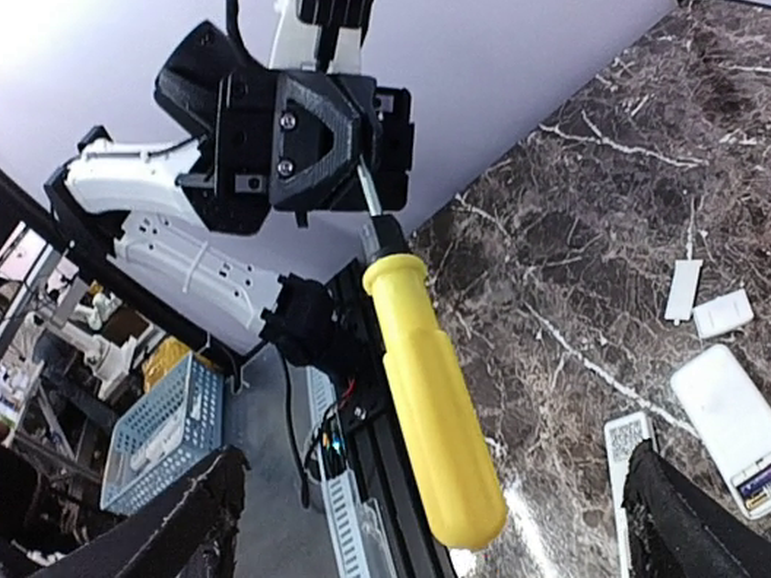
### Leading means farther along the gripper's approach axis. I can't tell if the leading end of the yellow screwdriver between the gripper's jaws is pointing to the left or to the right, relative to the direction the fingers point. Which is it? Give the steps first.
Ends: upper [360, 161]; lower [480, 548]
Axis, lower to upper (right, down, forward): (-0.22, -0.81, 0.55)
Fingers: (0.09, -0.54, 0.84)
Result: Left

